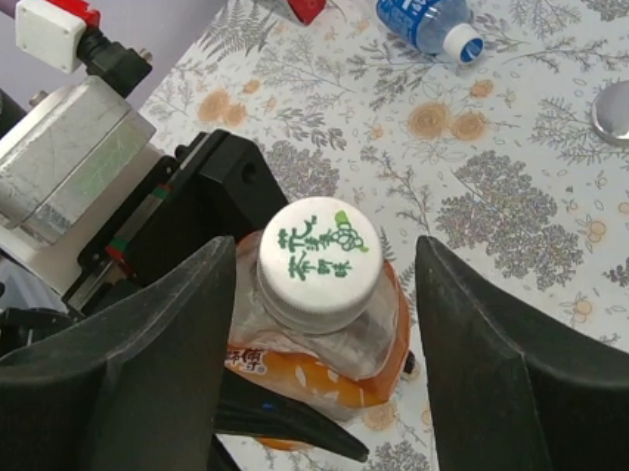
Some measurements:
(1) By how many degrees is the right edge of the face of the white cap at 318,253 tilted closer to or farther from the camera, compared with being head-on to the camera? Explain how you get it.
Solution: Normal (right, down, forward): (-0.01, -0.35, -0.94)
Result: 0 degrees
